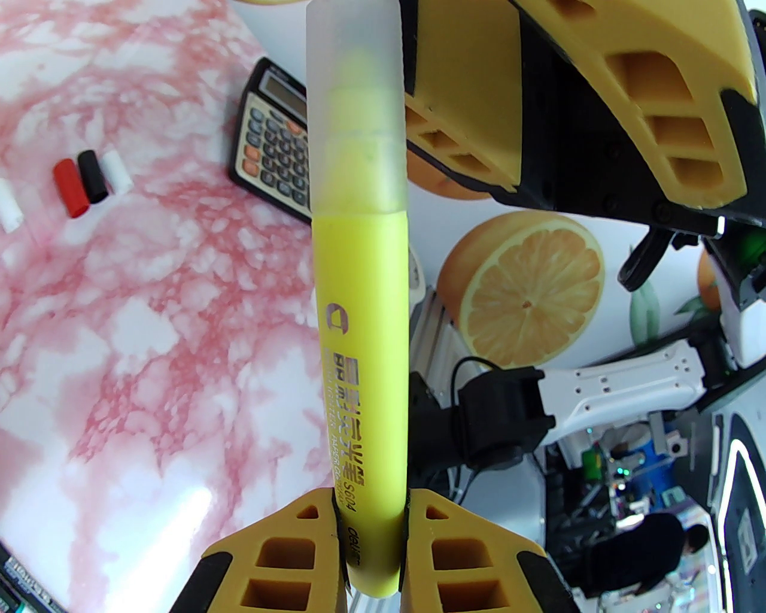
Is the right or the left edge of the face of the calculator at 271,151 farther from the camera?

the right edge

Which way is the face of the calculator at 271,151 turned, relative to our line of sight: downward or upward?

upward

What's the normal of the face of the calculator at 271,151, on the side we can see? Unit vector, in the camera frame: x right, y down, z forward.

(0.83, -0.27, -0.48)

